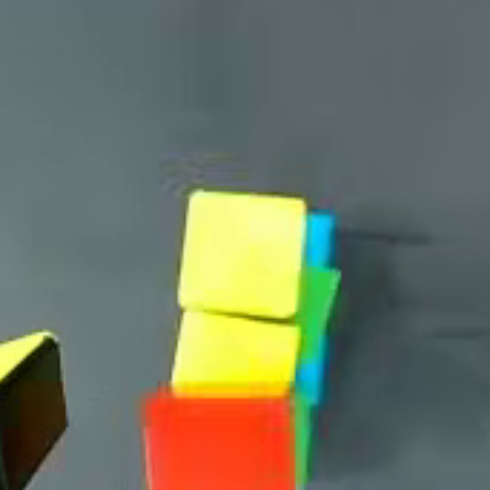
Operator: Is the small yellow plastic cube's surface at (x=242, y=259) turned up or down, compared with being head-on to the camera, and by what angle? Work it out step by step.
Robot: Normal (right, down, forward): (-0.16, -0.07, -0.99)
Result: Up by 3°
